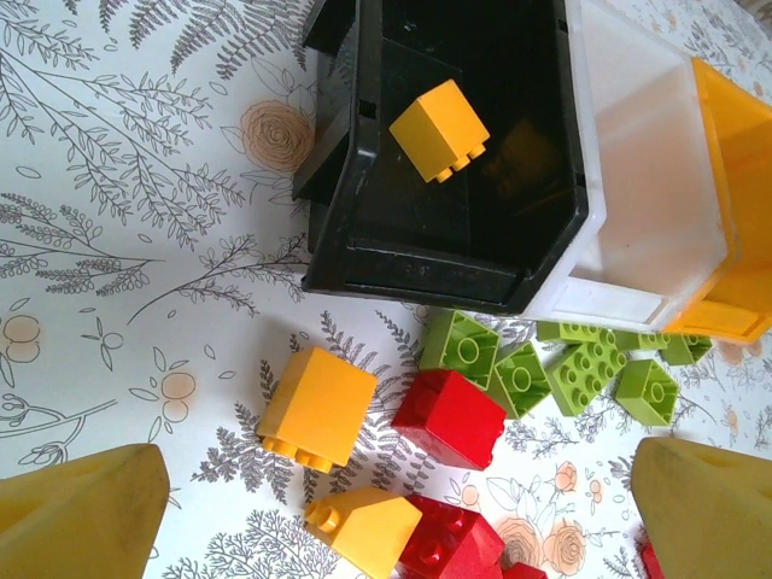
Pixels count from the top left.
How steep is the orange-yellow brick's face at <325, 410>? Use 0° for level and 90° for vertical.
1 degree
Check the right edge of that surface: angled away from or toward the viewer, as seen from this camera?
Away from the viewer
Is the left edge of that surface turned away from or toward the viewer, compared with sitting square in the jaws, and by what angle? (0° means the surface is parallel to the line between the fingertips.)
29 degrees toward the viewer
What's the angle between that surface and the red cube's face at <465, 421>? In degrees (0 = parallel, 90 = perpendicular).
1 degree
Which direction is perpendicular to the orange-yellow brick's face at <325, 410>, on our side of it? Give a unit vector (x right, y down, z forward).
[0.47, -0.21, -0.86]
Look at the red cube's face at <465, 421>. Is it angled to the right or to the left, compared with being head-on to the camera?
To the right
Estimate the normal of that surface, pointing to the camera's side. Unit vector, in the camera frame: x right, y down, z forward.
[0.46, -0.22, -0.86]
